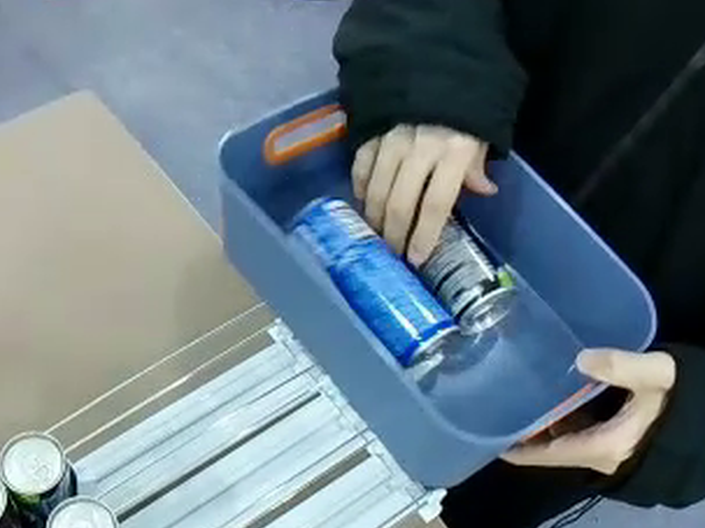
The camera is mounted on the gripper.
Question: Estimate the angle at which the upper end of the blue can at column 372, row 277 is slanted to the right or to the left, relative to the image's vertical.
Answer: To the left by 39 degrees

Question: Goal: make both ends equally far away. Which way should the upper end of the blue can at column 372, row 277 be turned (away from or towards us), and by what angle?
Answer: Turn it towards us by 25 degrees

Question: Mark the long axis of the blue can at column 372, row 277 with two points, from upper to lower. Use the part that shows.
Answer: column 309, row 202 and column 433, row 353

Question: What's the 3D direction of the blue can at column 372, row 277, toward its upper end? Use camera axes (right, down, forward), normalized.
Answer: [-0.57, -0.70, 0.44]

